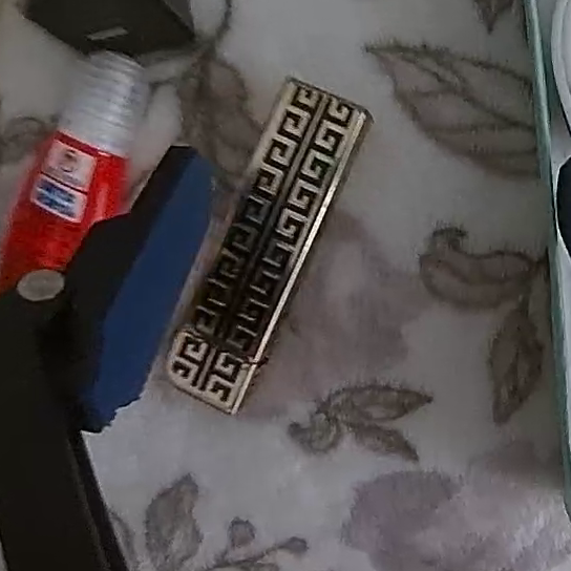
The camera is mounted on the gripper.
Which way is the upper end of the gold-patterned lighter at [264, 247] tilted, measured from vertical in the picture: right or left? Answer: right
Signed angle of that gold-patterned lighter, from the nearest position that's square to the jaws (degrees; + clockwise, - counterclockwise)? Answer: 25
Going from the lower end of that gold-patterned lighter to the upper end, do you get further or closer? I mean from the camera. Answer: closer
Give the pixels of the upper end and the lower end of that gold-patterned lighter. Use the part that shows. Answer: [329, 92] and [199, 401]
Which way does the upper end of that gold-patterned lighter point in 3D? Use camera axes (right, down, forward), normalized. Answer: (0.38, -0.91, -0.19)
